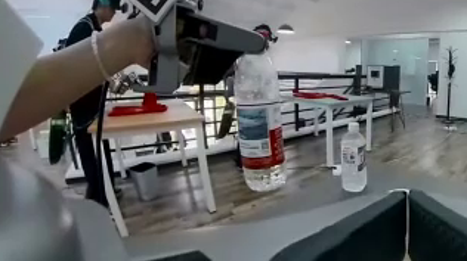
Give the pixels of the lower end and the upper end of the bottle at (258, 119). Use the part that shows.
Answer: (266, 191) and (257, 49)
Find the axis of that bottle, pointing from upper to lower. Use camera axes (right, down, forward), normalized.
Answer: [0.08, 0.99, 0.07]
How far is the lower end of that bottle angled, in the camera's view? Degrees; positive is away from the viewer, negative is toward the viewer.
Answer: 2
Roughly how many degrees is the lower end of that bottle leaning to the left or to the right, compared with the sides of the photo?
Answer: 4 deg to the right
